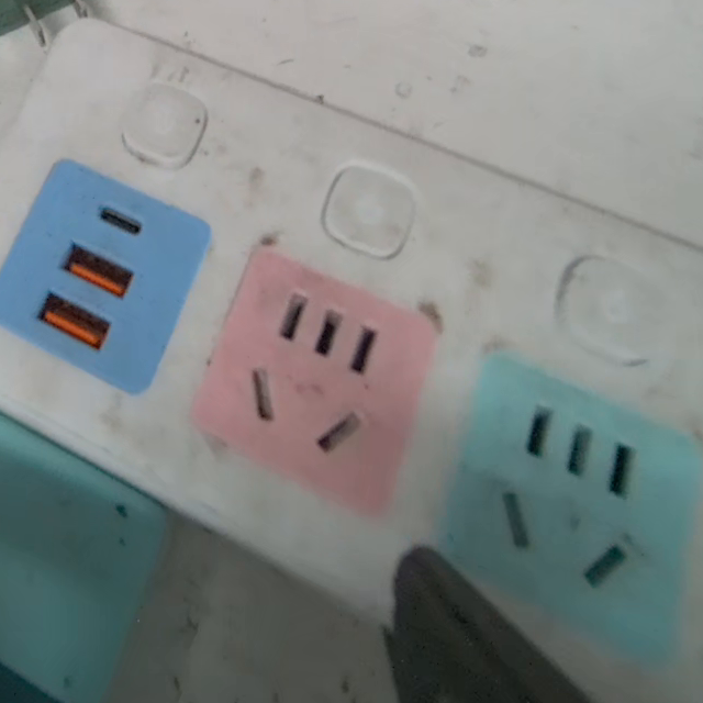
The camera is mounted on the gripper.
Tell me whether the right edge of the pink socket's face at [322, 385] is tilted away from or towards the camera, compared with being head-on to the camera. Away.
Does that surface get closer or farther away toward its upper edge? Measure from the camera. Farther away.
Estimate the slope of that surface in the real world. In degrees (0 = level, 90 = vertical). 1 degree.
